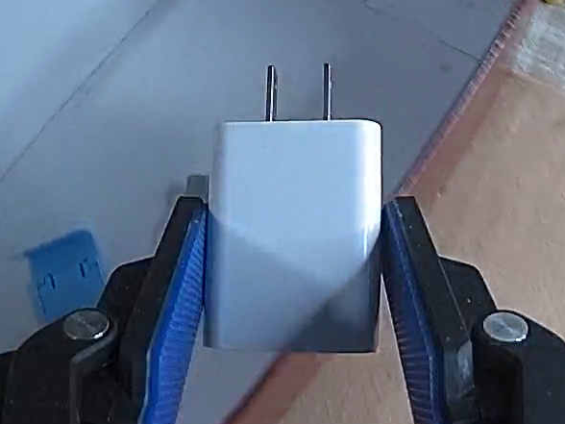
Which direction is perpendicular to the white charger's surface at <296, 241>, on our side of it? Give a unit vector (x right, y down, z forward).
x=-0.06, y=-0.02, z=-1.00
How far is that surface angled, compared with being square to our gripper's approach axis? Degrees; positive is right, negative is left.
-3
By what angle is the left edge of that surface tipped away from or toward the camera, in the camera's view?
Away from the camera by 2°
